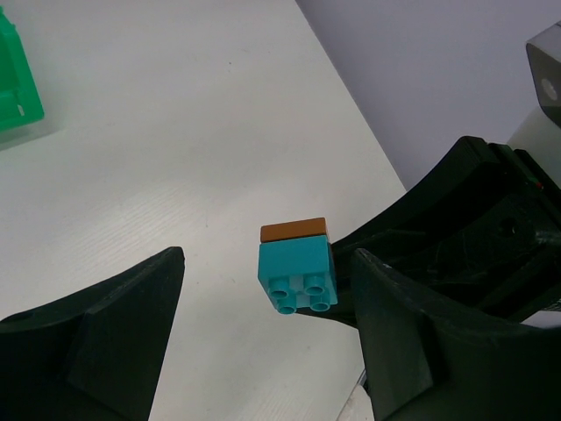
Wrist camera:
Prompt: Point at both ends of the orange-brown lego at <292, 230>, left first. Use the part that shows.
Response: <259, 234> and <326, 226>

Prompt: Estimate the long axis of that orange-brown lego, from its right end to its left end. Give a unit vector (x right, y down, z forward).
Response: [-0.97, 0.13, 0.21]

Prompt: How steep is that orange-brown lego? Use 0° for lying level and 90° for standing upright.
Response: 51 deg

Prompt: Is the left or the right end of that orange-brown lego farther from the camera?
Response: the left end

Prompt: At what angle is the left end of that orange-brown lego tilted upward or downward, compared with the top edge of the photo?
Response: 7 deg downward

